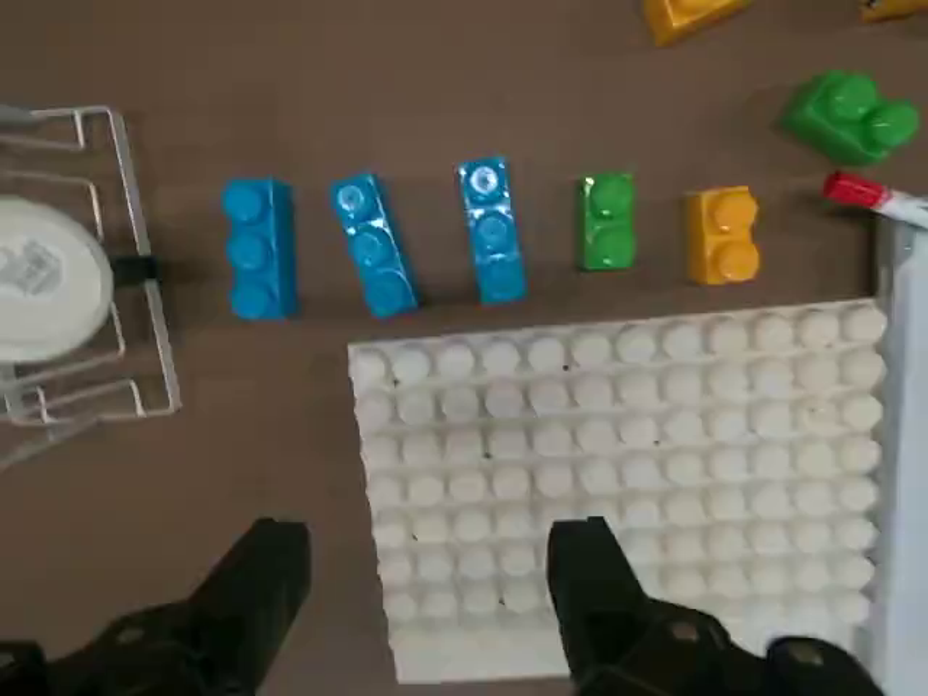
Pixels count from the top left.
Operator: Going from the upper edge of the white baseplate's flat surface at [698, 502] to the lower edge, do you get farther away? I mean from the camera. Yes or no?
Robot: yes
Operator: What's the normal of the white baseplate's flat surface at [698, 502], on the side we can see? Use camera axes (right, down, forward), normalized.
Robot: (-0.04, 0.19, -0.98)
